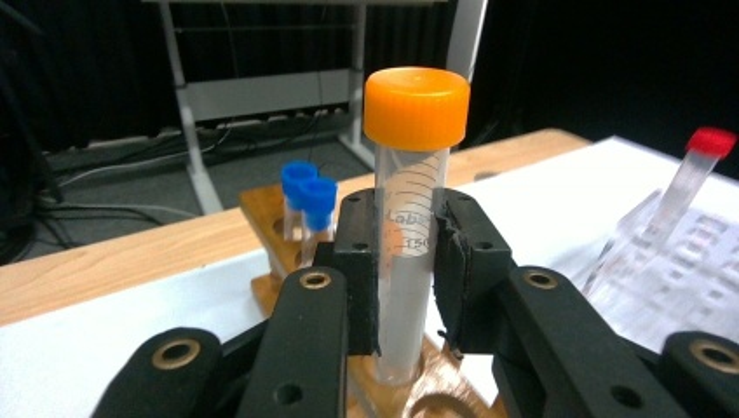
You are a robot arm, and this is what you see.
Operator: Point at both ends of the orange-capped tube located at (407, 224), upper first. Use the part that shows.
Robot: (414, 68) and (399, 385)
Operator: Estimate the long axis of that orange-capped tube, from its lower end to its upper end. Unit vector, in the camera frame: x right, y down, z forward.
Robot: x=-0.02, y=-0.81, z=-0.58
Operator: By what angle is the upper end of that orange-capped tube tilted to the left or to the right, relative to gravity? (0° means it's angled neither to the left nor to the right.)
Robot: 3° left
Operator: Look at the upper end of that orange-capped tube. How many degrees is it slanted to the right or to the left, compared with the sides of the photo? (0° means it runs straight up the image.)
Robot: 3° right
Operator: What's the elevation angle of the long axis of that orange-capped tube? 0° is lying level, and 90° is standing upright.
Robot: 84°
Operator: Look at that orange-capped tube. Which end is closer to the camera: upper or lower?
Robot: Upper
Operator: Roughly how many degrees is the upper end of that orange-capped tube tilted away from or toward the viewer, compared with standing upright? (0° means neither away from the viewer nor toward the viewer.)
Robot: 5° toward
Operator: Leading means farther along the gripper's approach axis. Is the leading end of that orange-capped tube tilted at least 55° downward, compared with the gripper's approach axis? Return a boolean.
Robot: True
